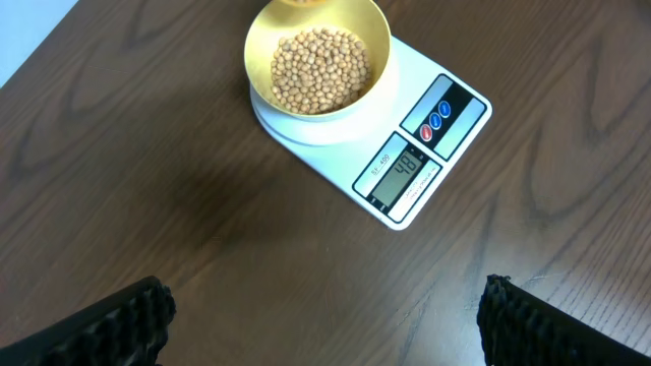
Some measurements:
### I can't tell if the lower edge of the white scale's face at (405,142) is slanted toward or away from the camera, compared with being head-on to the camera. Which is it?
Toward.

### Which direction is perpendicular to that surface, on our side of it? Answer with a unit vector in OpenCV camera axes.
x=-0.05, y=-0.15, z=-0.99

